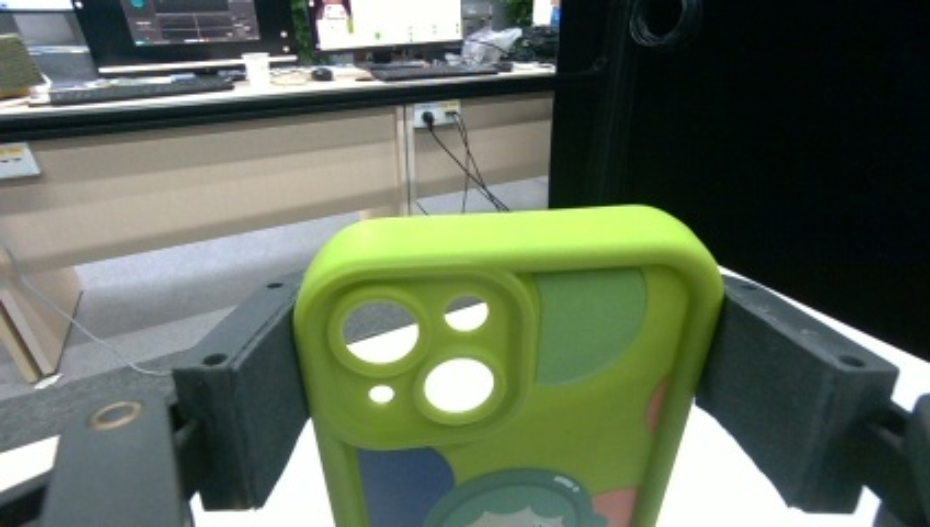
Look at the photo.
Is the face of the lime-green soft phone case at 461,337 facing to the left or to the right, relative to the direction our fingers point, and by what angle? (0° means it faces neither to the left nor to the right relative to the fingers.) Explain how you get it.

Normal (right, down, forward): [0.10, 0.37, -0.92]
Fingers: [0.00, -0.30, 0.95]
Result: to the right by 5 deg

